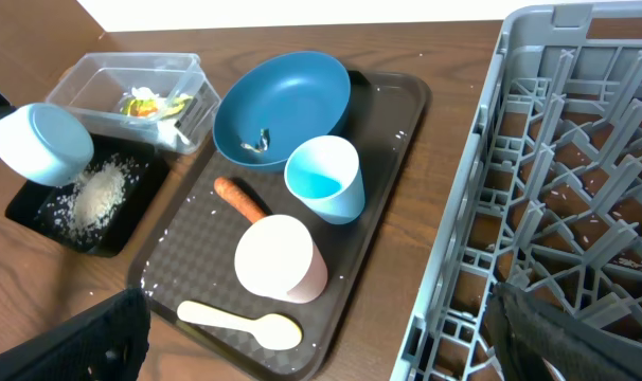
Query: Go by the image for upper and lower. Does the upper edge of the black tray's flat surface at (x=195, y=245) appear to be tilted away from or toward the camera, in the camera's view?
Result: Away.
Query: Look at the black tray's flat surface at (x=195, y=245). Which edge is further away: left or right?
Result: The left edge.
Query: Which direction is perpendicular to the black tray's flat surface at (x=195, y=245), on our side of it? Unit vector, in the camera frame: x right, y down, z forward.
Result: [-0.32, -0.48, -0.82]
